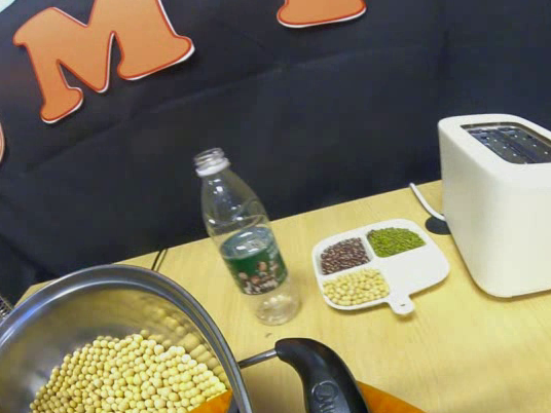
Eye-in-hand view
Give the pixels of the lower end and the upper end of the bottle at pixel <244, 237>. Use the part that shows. <285, 322> and <204, 151>
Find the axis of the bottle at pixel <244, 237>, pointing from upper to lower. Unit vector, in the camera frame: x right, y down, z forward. x=0.32, y=0.90, z=0.29
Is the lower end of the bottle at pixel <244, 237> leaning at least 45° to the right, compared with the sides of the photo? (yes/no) no
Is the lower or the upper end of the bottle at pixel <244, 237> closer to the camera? the upper end
